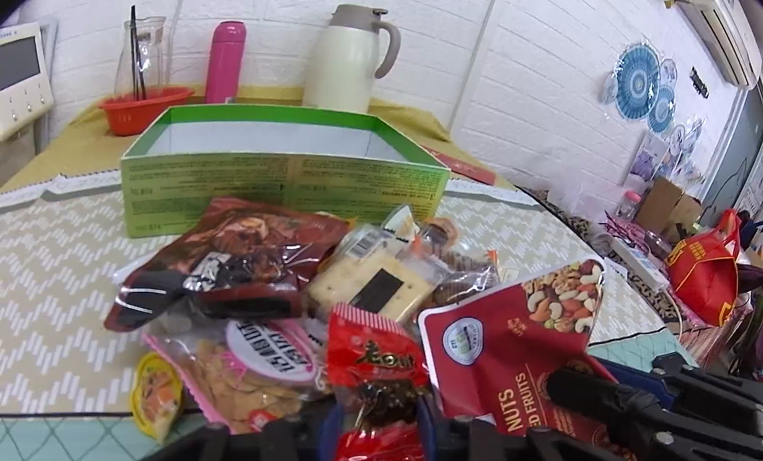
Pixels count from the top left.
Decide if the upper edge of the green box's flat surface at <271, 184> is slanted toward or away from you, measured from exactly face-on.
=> Toward
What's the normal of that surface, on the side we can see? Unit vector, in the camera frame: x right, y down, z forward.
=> [0.33, 0.52, -0.79]
